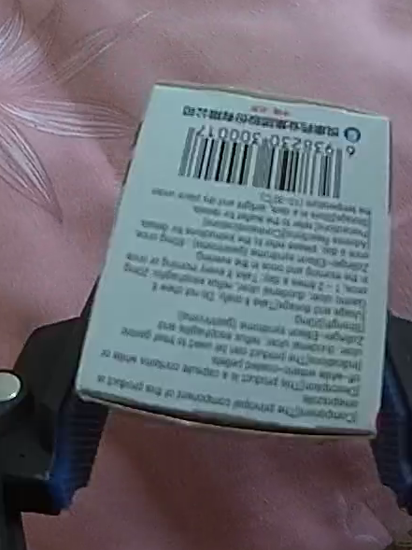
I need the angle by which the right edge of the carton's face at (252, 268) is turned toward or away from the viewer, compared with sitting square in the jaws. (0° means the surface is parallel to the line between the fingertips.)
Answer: 0 deg
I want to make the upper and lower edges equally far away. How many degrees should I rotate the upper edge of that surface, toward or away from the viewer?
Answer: turn it toward the viewer by 20 deg
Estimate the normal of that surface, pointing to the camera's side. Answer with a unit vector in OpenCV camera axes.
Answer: x=-0.04, y=-0.33, z=-0.94
